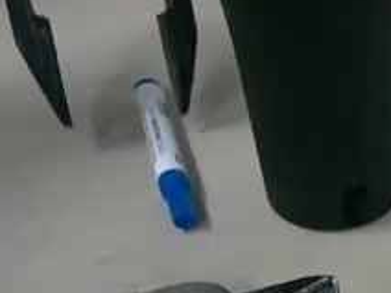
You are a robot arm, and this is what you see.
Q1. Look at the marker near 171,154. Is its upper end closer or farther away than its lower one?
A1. Farther away.

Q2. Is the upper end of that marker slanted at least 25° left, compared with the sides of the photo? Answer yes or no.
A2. No.

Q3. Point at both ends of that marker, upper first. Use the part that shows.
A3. 148,77 and 193,229

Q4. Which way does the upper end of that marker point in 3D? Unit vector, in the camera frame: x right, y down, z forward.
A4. (-0.15, -0.50, 0.85)

